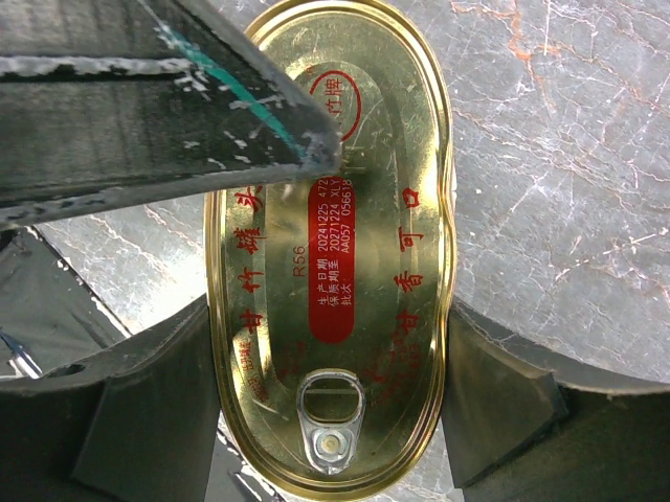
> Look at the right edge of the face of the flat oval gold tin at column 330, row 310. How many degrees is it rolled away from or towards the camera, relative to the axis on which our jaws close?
1° towards the camera
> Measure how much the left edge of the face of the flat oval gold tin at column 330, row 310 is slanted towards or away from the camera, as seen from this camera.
1° away from the camera
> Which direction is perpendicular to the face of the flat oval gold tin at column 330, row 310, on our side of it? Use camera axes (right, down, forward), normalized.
[0.00, 0.05, -1.00]
